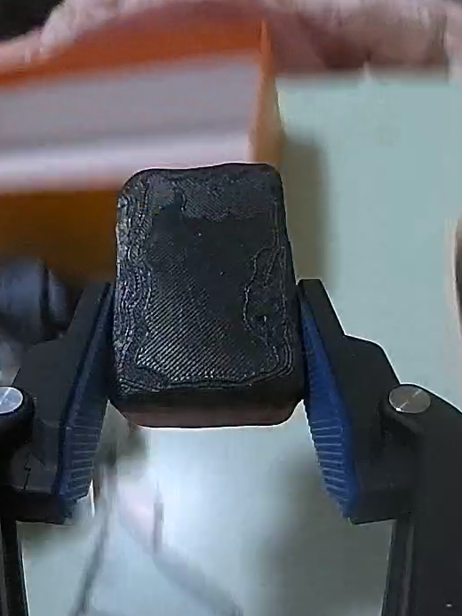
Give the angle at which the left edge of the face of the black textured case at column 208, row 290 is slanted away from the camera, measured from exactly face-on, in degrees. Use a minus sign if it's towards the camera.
6
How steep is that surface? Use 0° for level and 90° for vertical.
16°
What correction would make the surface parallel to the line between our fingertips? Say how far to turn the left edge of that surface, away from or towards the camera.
turn it 6° towards the camera
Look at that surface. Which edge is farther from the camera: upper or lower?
the upper edge
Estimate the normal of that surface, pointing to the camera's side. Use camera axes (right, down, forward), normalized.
x=-0.06, y=-0.42, z=-0.91
